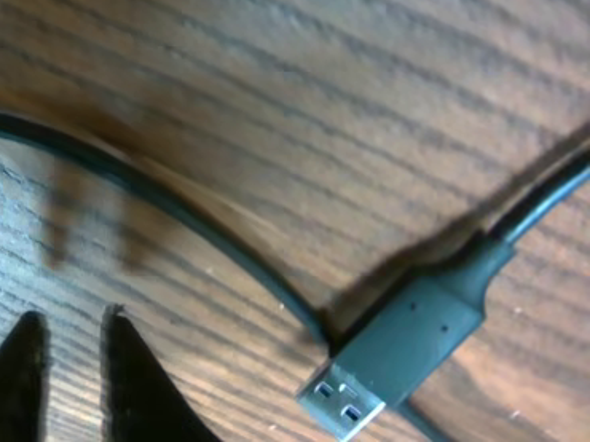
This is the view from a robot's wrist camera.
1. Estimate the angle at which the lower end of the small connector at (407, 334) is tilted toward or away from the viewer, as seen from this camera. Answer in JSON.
{"direction": "away", "degrees": 8}
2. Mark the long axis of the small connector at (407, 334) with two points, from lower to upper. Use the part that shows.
(321, 424) and (499, 238)
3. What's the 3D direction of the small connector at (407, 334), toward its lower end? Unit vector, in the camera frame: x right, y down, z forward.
[-0.61, 0.78, 0.10]
